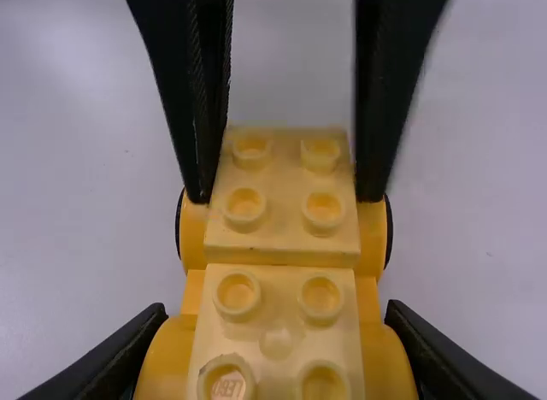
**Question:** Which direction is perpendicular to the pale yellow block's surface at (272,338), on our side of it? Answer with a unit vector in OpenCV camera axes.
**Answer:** x=-0.04, y=-0.54, z=-0.84

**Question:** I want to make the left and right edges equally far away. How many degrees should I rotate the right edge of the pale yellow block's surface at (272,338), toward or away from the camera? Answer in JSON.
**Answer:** {"turn": "away", "degrees": 2}

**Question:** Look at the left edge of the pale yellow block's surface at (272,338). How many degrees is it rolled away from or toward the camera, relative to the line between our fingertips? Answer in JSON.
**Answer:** {"direction": "away", "degrees": 1}

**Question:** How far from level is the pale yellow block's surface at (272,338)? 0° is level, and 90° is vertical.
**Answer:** 2 degrees

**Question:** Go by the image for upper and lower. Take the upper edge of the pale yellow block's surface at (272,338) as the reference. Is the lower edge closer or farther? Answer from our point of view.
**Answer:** closer

